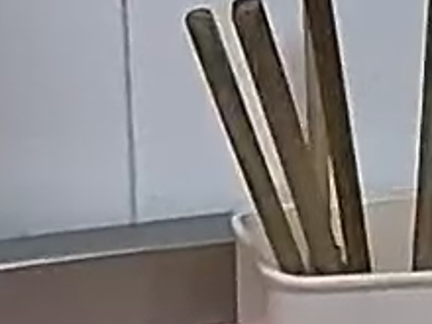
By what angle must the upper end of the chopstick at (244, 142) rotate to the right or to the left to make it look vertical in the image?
turn it right by 20 degrees

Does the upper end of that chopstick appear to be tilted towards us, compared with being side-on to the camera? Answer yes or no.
yes

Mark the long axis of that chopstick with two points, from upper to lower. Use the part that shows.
(194, 9) and (293, 275)

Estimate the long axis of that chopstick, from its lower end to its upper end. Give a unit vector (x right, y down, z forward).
(-0.29, -0.74, -0.61)

